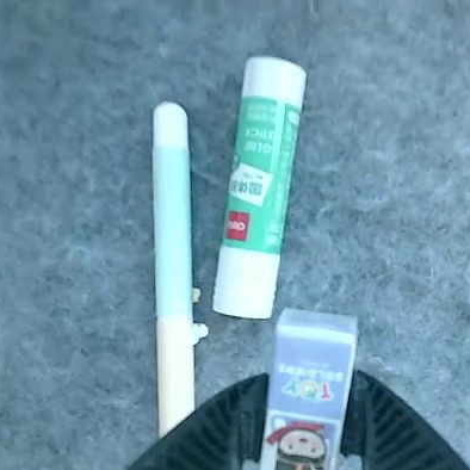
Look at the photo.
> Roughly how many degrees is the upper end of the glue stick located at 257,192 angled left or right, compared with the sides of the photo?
Right by 8°.
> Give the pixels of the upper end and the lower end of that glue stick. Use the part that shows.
276,58 and 239,316
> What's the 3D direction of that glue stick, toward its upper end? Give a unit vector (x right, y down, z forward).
x=0.14, y=-0.99, z=-0.01
